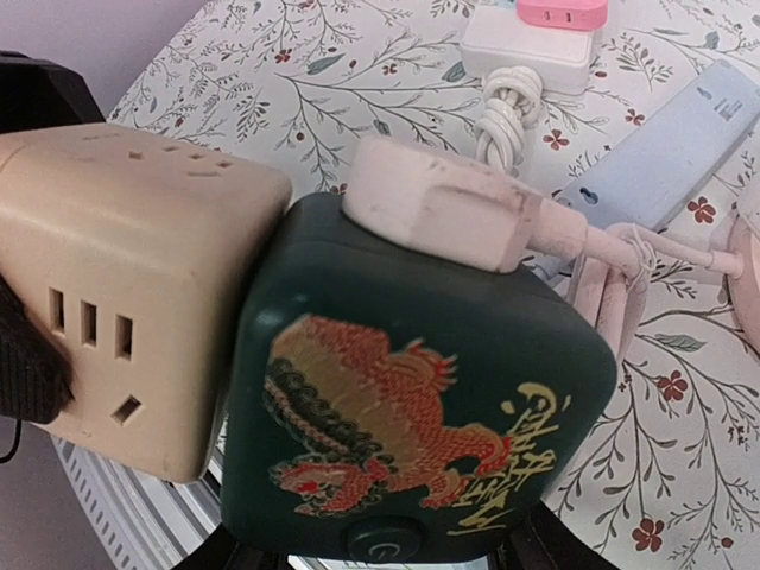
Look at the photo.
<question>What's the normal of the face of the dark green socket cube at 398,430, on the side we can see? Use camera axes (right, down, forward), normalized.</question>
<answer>[0.10, 0.36, -0.93]</answer>
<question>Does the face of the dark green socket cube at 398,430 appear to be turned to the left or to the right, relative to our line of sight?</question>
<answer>right</answer>
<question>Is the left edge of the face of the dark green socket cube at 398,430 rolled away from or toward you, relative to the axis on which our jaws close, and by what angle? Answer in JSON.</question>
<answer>{"direction": "toward", "degrees": 6}</answer>
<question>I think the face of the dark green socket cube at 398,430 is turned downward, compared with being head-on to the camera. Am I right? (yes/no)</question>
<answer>yes</answer>
